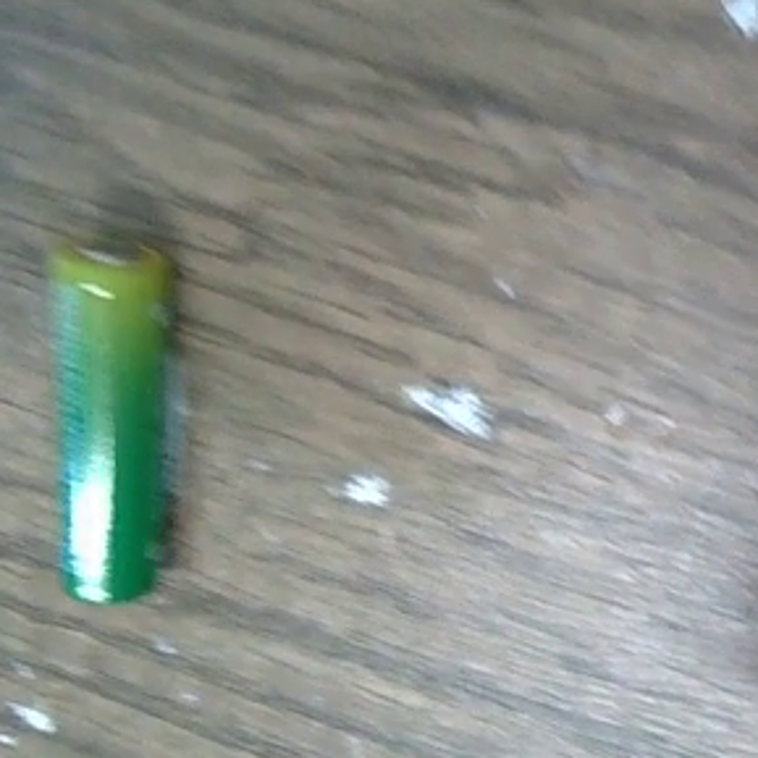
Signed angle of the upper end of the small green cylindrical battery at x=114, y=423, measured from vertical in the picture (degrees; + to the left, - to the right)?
0
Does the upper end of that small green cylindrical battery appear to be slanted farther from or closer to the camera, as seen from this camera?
closer
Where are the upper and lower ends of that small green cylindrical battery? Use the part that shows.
x=113, y=242 and x=116, y=600
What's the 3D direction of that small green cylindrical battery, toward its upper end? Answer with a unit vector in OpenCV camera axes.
[0.11, -0.92, -0.38]
